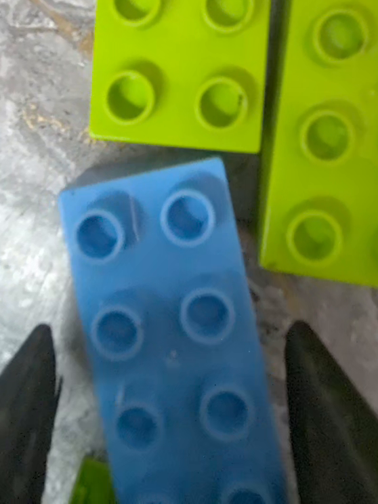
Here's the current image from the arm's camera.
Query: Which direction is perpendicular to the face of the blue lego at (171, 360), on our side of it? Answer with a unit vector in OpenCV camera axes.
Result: [-0.03, 0.29, -0.96]
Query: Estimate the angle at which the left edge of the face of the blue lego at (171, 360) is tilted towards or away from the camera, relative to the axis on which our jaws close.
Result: Away from the camera by 5°.
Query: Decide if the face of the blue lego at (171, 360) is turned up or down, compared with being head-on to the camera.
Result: Down.
